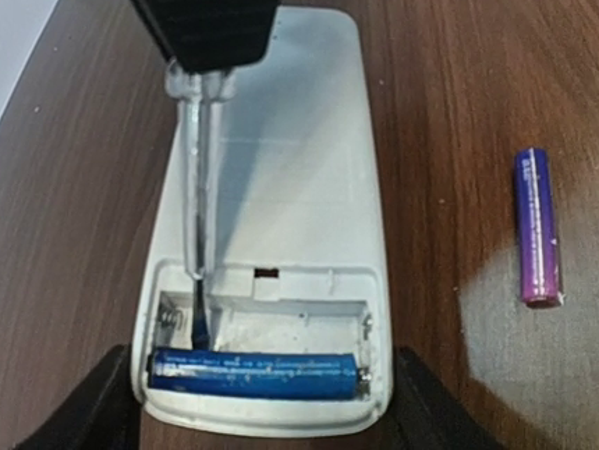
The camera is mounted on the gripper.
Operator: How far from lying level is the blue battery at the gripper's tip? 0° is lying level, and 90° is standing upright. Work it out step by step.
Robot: Ends: right column 358, row 379; left column 149, row 367
Axis, left to right (right, down, forward): x=1.00, y=0.04, z=0.05
Up: x=-0.56, y=-0.34, z=-0.75
Result: 38 deg.
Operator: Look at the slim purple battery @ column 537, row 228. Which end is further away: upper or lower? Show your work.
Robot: Ends: upper column 528, row 148; lower column 542, row 308
Axis, lower to upper (right, down, forward): x=0.10, y=-0.94, z=0.31
Result: Upper.
